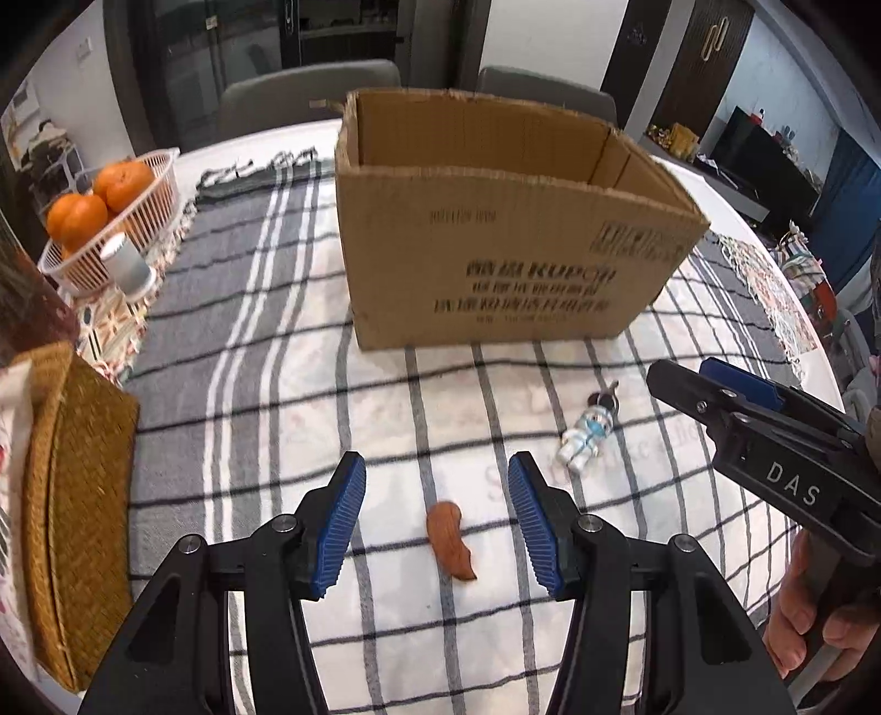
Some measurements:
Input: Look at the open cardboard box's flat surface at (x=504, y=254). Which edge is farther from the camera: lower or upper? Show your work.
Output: Normal (right, down, forward): (0.12, 0.87, -0.47)
Result: Lower
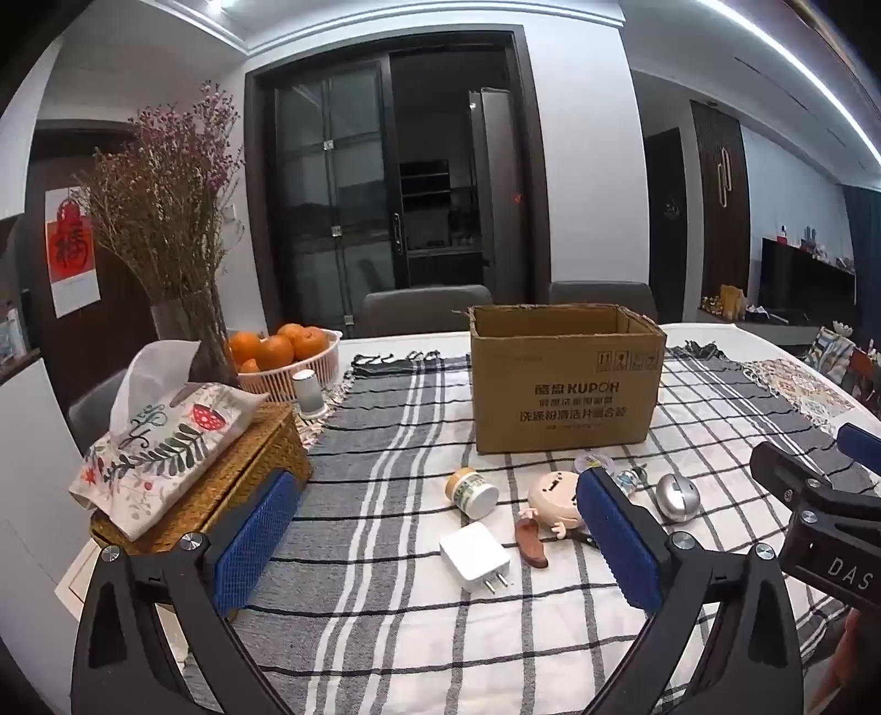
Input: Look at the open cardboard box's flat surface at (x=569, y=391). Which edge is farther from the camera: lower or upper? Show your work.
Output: Normal (right, down, forward): (-0.09, 0.39, -0.92)
Result: Lower
